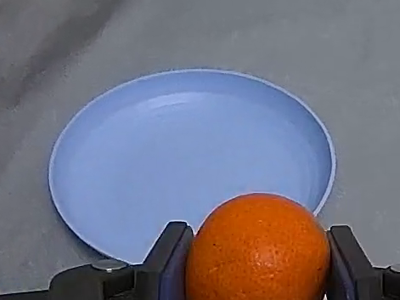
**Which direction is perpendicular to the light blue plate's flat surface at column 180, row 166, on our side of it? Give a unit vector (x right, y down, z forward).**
(-0.06, -0.69, -0.72)

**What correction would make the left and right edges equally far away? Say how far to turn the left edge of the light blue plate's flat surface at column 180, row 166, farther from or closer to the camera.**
Turn it closer to the camera by 7 degrees

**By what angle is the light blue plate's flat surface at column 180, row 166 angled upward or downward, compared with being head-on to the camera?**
Upward by 43 degrees

